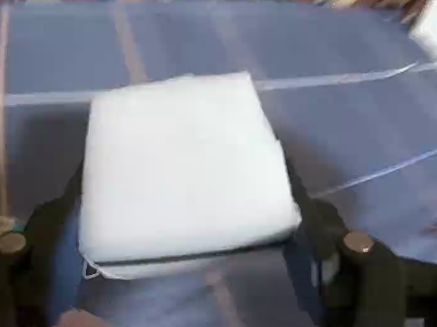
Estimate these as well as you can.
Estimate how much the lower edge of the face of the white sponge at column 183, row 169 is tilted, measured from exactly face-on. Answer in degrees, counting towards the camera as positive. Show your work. Normal (right, down, forward): x=-0.03, y=-0.56, z=-0.83
Result: 33
